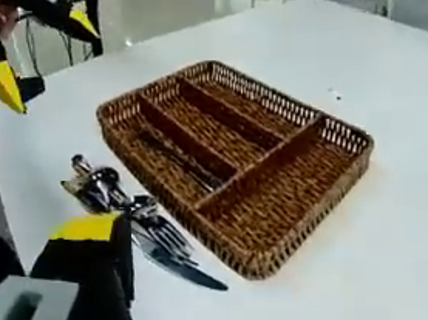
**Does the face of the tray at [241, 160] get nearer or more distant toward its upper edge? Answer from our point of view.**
more distant

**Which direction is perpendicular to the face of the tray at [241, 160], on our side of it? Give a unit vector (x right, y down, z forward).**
[-0.07, -0.72, -0.69]

